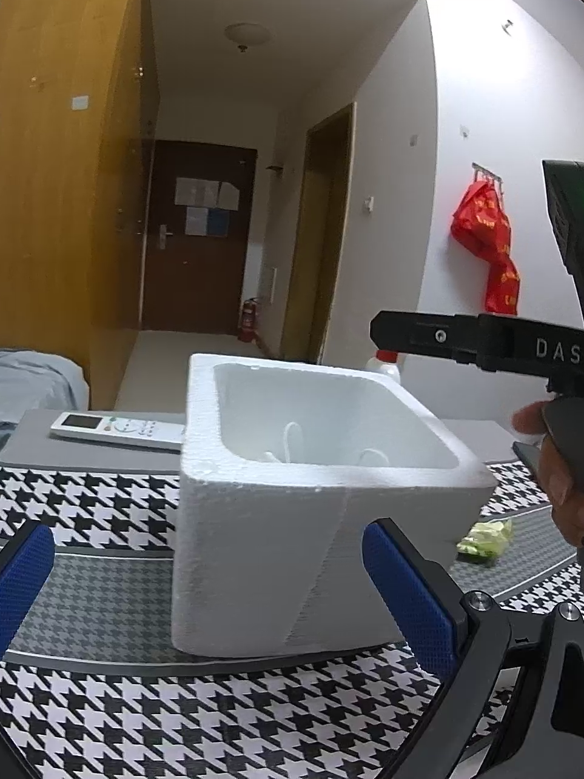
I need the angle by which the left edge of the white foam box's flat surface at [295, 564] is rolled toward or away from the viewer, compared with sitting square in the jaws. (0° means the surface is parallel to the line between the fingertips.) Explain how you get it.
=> Normal (right, down, forward): (0.22, 0.38, -0.90)
Line between the fingertips: (0.97, 0.01, 0.24)
Result: 0°
